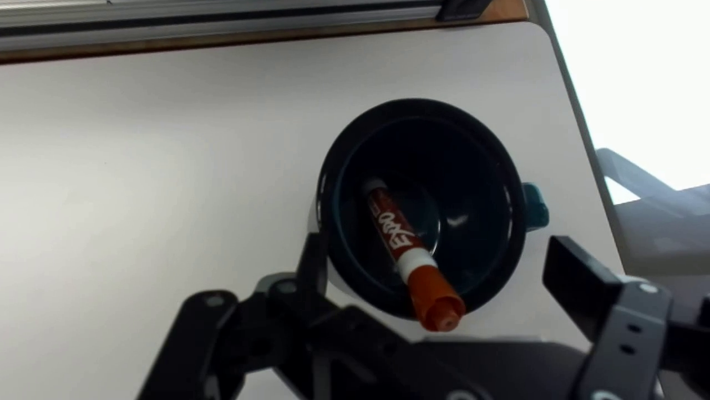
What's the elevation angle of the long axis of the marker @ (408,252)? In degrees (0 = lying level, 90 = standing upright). 49 degrees.
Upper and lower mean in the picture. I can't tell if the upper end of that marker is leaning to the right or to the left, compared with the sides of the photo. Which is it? Left.
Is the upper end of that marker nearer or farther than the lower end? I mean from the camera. Farther.
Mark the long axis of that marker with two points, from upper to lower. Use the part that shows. (367,180) and (452,329)
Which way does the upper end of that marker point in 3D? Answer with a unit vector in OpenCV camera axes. [-0.23, -0.48, 0.85]
